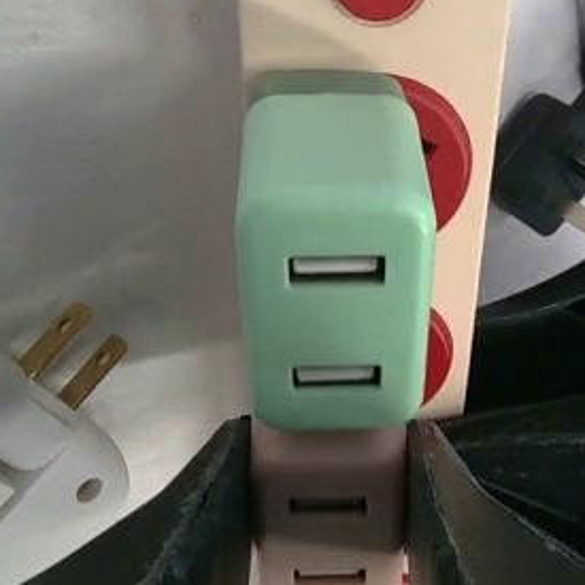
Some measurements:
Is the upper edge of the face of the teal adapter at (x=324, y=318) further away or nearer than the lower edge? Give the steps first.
Normal (right, down, forward): [0.00, 0.56, -0.83]
Result: nearer

